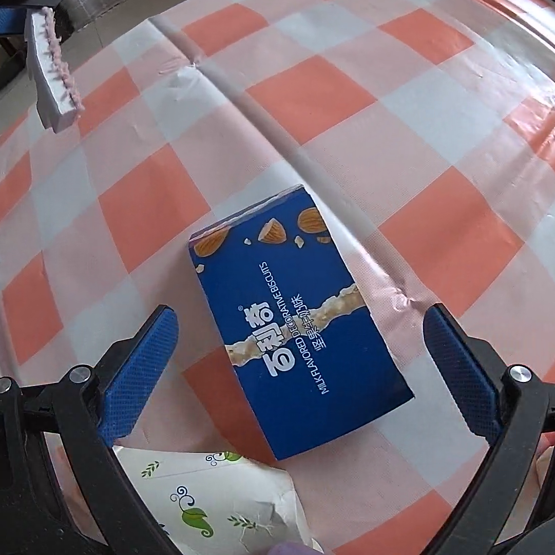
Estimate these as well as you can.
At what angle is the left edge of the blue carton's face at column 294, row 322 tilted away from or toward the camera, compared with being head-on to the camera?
Away by 6 deg.

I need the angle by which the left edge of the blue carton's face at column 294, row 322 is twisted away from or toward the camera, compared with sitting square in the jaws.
Away by 5 deg.

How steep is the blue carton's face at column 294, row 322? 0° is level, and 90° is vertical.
1 deg.

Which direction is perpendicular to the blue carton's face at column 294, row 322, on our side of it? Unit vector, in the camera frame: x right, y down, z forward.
(-0.15, -0.18, -0.97)

